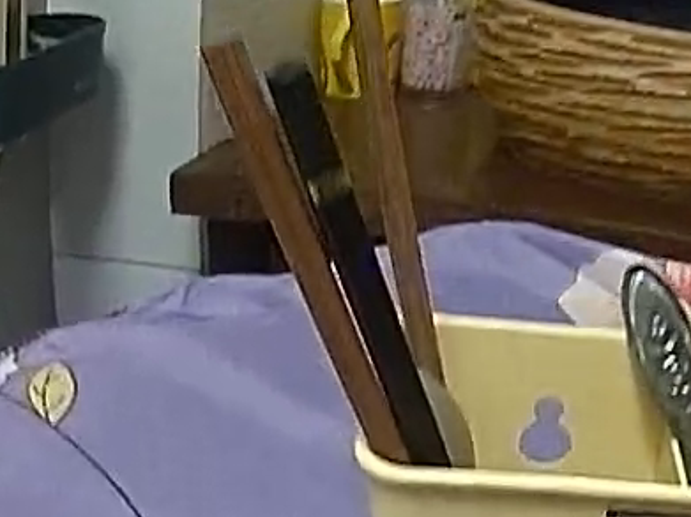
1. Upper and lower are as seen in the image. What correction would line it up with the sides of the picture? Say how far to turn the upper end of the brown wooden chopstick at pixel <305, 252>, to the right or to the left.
turn it 22 degrees right
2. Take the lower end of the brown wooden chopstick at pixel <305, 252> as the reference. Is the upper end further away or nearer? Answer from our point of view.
nearer
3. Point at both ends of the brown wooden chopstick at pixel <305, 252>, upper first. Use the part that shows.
<221, 38> and <395, 466>
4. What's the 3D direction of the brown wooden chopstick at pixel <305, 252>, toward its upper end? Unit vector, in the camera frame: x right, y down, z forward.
x=-0.35, y=-0.86, z=-0.36
